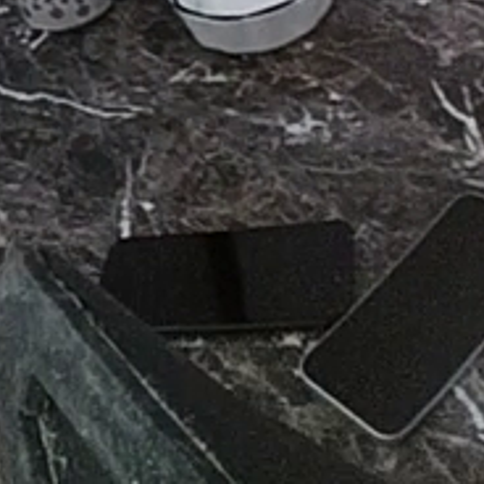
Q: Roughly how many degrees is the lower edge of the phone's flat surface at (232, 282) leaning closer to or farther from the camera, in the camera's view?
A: 40° closer to the camera
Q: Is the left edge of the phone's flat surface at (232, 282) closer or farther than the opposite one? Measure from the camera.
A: Farther
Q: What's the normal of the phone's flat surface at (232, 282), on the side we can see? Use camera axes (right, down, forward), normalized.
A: (-0.13, -0.67, -0.73)
